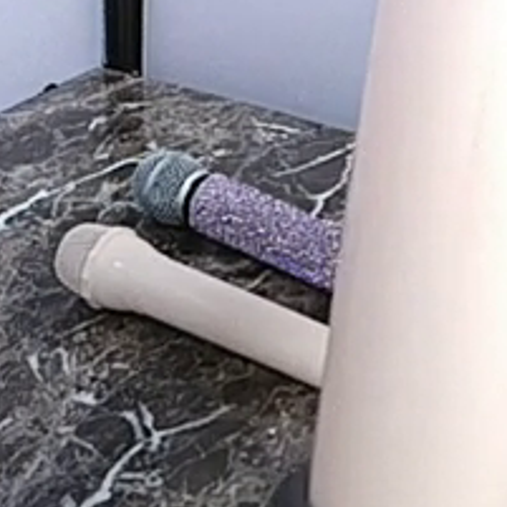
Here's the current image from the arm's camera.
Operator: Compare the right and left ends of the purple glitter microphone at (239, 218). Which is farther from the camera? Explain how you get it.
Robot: Ends: right (342, 268); left (136, 171)
Axis, left to right (right, down, forward): x=0.81, y=0.41, z=-0.42
Result: left
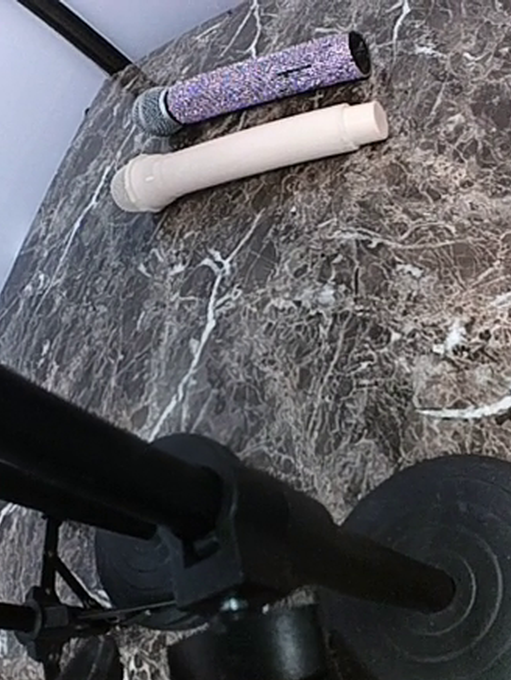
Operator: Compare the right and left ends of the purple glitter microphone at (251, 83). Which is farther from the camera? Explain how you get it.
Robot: Ends: right (369, 52); left (136, 122)
Axis, left to right (right, down, forward): x=0.78, y=0.06, z=-0.62
Result: left
